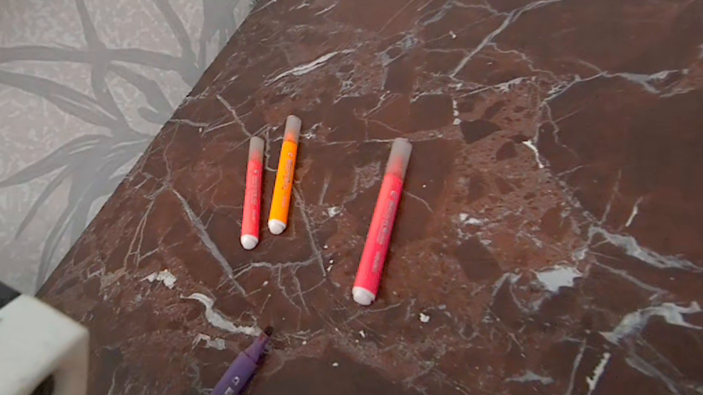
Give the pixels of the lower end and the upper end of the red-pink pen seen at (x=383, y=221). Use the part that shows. (x=362, y=304) and (x=404, y=139)
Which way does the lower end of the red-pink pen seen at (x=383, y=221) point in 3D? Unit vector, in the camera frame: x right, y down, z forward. [-0.26, 0.80, -0.54]
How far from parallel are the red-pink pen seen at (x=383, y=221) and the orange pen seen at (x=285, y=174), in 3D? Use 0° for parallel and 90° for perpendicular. 14°
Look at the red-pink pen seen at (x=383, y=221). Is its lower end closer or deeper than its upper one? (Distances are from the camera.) closer
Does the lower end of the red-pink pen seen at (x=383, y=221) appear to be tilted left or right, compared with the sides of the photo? left
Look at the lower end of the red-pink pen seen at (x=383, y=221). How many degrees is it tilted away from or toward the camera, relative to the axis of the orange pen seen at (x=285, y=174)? 7° away from the camera
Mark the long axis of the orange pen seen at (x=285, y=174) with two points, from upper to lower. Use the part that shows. (x=294, y=115) and (x=275, y=234)
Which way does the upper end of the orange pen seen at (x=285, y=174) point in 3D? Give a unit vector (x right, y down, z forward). [0.04, -0.76, 0.65]
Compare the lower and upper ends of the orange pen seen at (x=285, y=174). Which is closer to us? the lower end
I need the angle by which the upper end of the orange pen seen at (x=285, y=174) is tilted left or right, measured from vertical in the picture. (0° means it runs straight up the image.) 9° right
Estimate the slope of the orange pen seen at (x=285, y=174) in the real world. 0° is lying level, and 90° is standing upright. 0°
